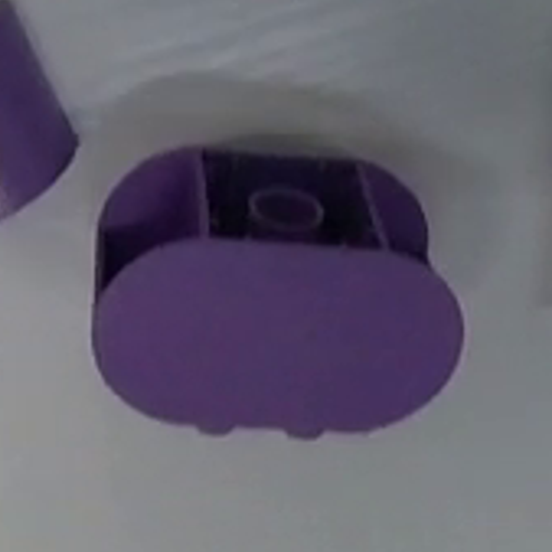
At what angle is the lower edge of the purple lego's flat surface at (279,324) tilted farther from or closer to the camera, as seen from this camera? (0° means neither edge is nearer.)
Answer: farther by 37°
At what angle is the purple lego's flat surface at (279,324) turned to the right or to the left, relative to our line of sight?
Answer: right by 8°
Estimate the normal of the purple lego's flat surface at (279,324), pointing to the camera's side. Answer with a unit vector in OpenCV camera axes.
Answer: x=0.10, y=0.57, z=-0.82
